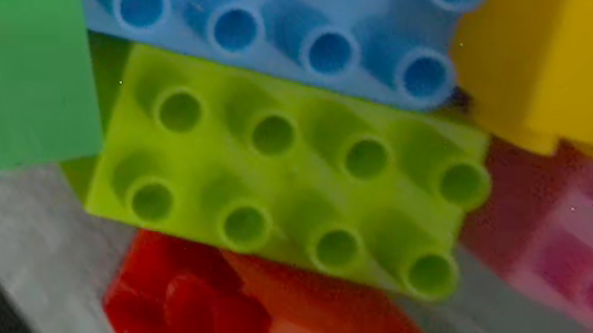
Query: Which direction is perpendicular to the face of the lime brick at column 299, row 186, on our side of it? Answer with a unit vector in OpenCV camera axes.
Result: x=0.52, y=0.52, z=-0.68
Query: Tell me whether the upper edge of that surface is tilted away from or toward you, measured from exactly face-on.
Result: toward
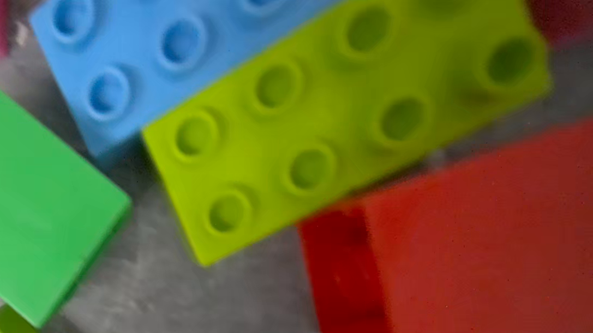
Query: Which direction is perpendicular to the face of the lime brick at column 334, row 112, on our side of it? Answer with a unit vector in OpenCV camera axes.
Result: x=0.30, y=-0.13, z=-0.94
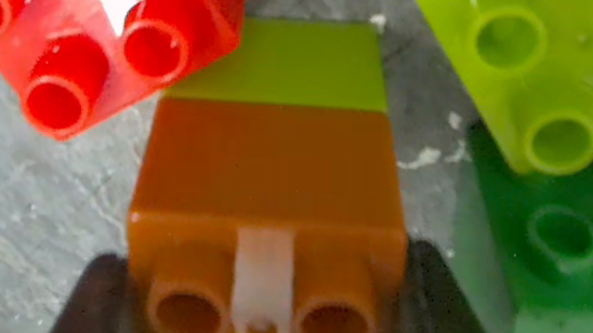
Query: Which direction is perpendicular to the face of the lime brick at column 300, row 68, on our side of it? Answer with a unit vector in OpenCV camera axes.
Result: x=0.05, y=-0.70, z=-0.71
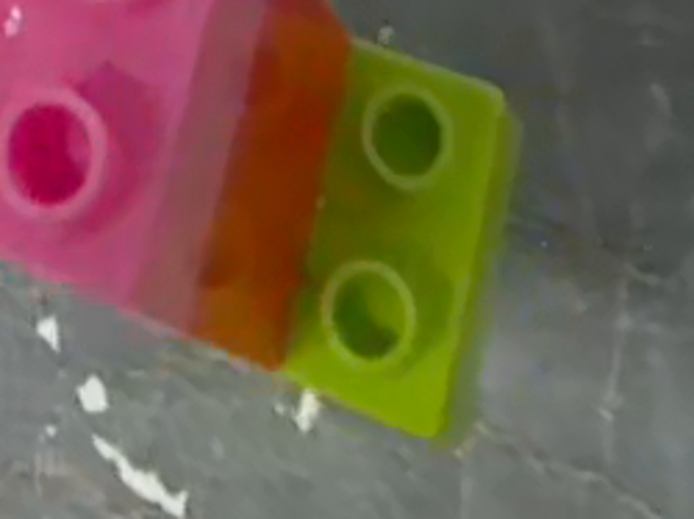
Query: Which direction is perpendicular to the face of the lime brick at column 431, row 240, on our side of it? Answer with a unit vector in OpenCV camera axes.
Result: x=-0.03, y=0.00, z=-1.00
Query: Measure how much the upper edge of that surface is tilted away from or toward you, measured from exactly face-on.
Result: 0°
